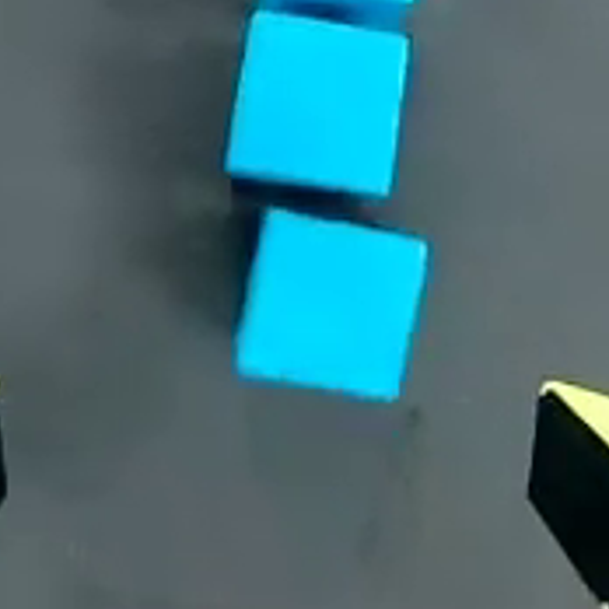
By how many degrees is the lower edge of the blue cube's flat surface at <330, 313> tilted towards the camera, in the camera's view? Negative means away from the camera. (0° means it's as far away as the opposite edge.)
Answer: -7
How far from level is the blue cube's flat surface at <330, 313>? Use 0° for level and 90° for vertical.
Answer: 1 deg
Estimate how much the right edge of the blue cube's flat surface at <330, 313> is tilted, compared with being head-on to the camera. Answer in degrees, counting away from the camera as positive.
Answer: 6
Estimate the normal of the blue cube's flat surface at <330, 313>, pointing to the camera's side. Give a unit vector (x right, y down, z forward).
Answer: [0.08, 0.11, -0.99]
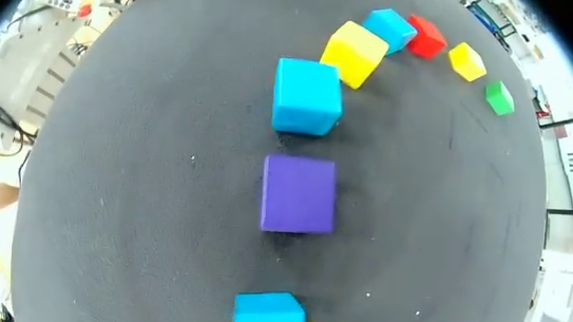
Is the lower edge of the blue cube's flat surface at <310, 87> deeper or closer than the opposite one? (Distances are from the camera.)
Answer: closer
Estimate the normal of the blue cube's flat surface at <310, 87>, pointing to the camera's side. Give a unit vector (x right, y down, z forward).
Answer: [0.12, -0.24, -0.96]
